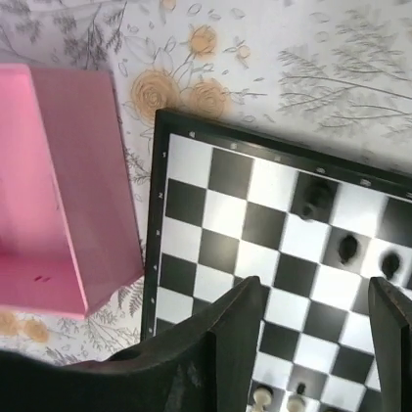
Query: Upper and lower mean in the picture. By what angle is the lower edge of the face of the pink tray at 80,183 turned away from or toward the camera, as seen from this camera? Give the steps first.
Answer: Normal (right, down, forward): (0.91, 0.04, -0.41)
Result: Away by 1°
